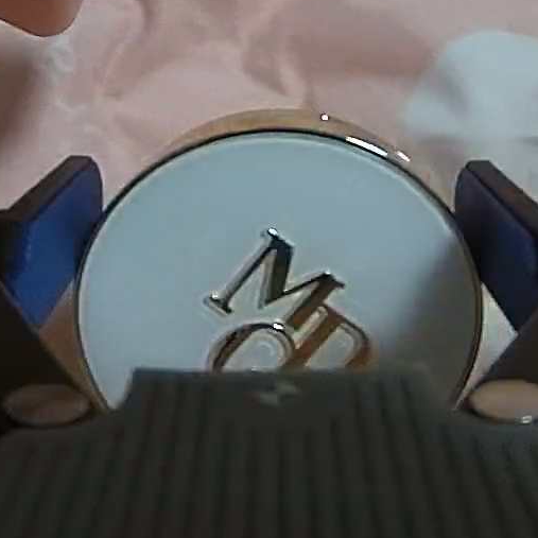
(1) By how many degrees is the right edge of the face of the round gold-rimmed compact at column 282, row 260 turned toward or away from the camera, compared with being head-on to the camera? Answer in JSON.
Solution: {"direction": "none", "degrees": 0}
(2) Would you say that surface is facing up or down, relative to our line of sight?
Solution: Down
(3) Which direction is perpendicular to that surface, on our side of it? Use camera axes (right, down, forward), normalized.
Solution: x=-0.03, y=0.22, z=-0.97
